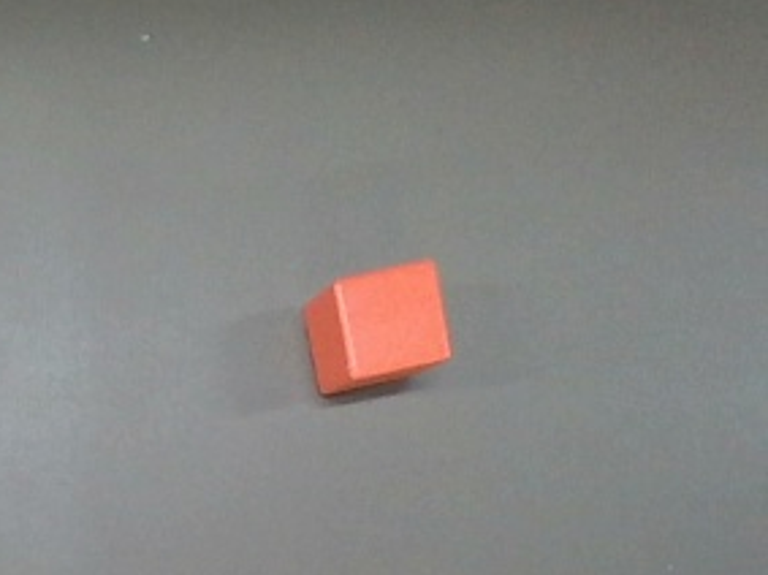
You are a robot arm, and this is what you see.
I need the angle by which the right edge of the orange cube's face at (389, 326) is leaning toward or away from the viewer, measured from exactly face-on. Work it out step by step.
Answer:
Normal (right, down, forward): [0.35, -0.20, -0.92]
Result: Away from the viewer by 21°
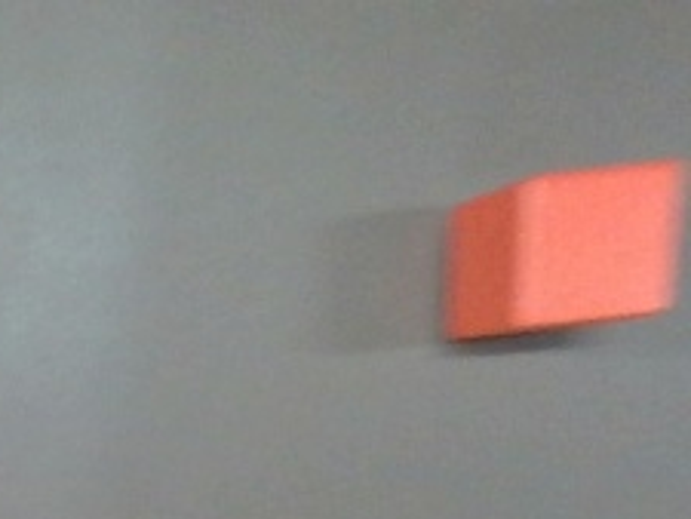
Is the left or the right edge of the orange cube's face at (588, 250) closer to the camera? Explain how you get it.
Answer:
Normal (right, down, forward): [0.39, -0.09, -0.92]
Result: The left edge
